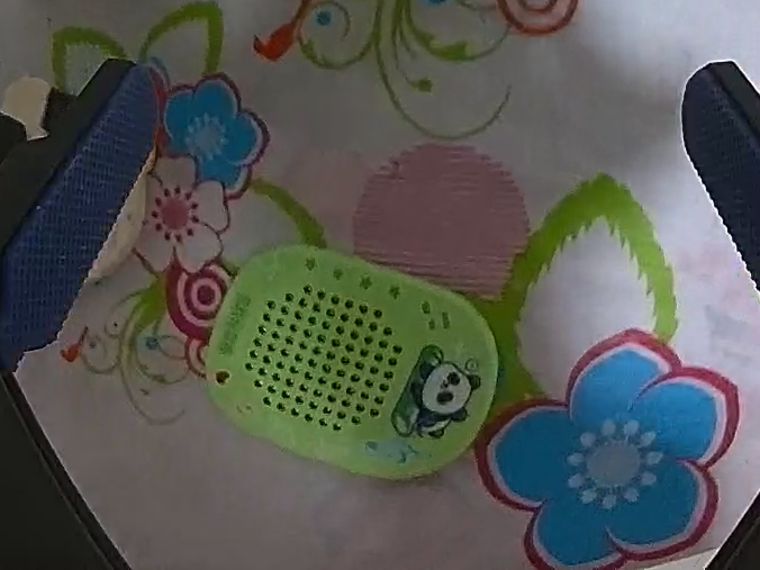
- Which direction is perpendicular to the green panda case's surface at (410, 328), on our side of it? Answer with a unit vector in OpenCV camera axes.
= x=-0.12, y=0.04, z=-0.99
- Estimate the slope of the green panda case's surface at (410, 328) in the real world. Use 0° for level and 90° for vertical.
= 1°
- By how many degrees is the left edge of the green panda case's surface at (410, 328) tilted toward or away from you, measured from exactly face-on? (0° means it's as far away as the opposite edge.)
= 4° away
